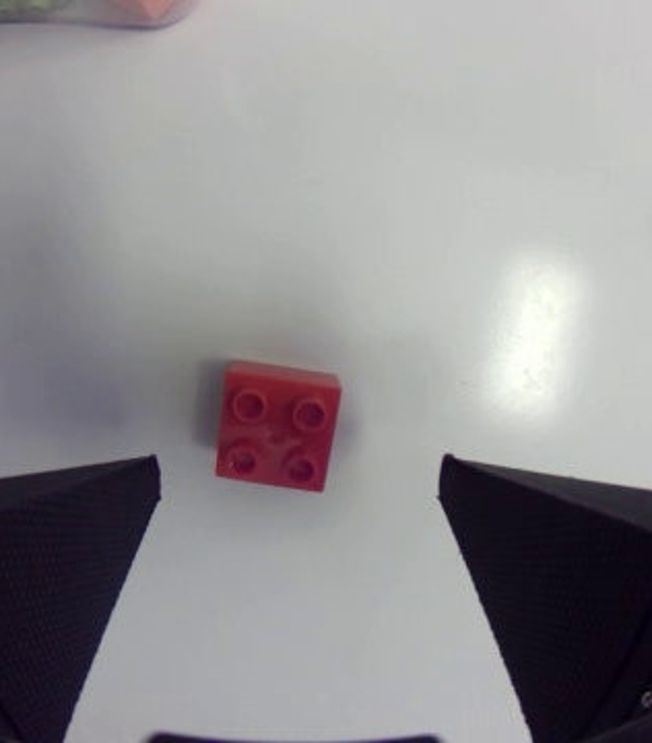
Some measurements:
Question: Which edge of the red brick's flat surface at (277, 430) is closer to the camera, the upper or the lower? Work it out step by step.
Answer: Normal (right, down, forward): (0.06, 0.16, -0.98)
Result: The upper edge

